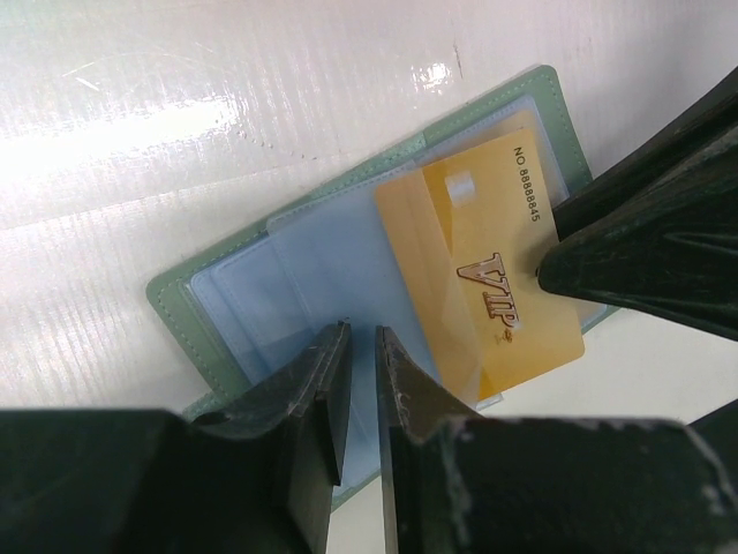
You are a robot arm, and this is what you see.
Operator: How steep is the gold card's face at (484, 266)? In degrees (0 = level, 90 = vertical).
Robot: 16°.
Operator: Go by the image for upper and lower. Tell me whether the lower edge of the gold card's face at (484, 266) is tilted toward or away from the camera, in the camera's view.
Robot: Away.
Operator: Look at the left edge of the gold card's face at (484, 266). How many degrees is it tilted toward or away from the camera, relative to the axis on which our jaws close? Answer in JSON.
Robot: {"direction": "toward", "degrees": 4}
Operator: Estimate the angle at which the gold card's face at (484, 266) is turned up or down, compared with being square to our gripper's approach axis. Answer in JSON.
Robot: {"direction": "up", "degrees": 36}
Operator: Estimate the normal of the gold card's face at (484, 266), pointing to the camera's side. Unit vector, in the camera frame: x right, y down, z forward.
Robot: x=0.05, y=0.26, z=-0.97
